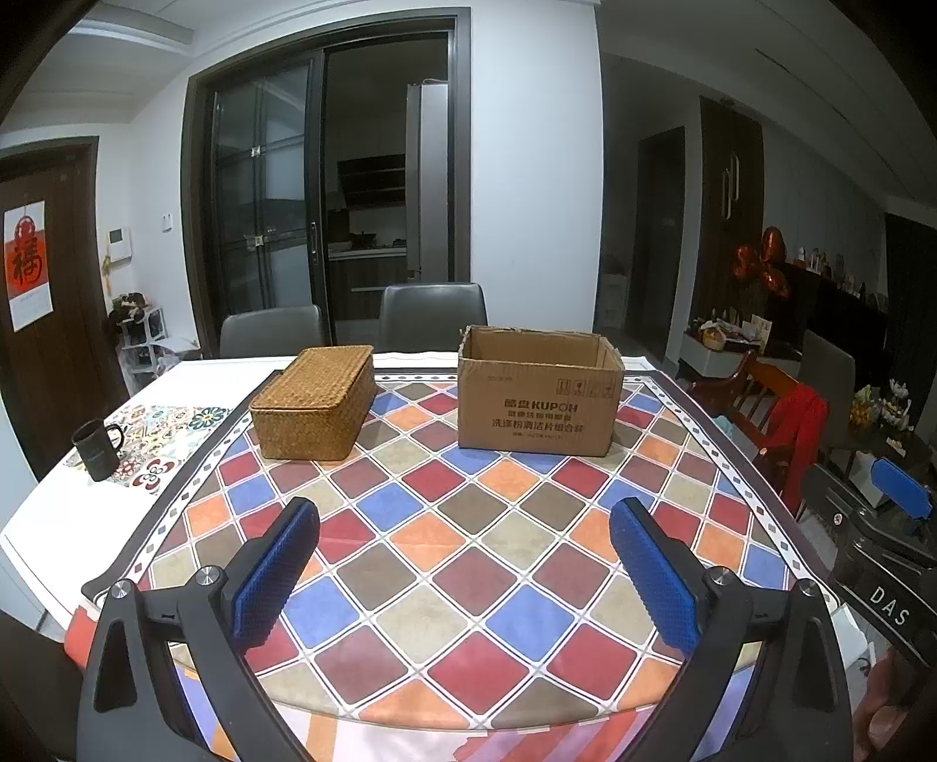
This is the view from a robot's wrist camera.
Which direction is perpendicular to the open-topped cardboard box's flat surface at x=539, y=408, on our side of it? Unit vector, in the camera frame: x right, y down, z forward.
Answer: (-0.13, 0.46, -0.88)
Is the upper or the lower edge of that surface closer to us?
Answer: the upper edge
